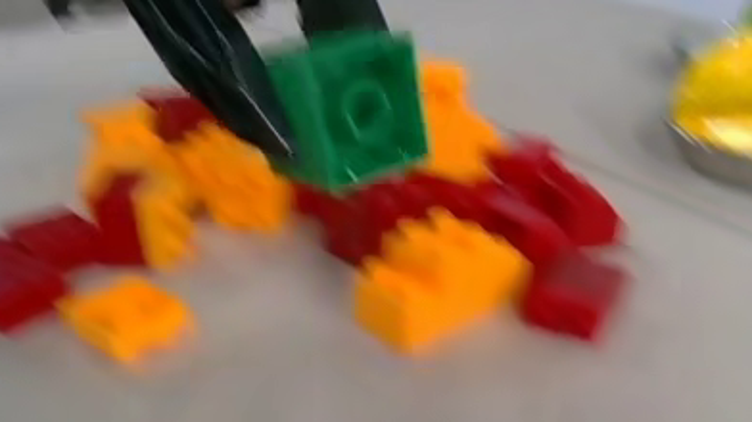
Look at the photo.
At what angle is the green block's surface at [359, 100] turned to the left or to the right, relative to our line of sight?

Right by 22 deg.

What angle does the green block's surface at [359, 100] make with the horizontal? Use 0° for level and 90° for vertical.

76 deg.

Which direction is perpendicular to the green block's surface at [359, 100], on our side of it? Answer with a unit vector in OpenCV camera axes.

x=0.39, y=0.13, z=-0.91

